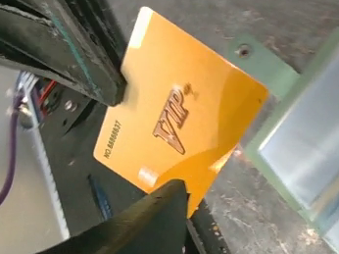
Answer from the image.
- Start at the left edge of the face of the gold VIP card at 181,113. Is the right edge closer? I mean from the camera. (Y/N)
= Y
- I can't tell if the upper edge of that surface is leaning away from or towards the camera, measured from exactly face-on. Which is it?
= Towards.
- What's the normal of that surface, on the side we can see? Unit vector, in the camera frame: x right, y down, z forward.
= (-0.52, 0.44, -0.73)
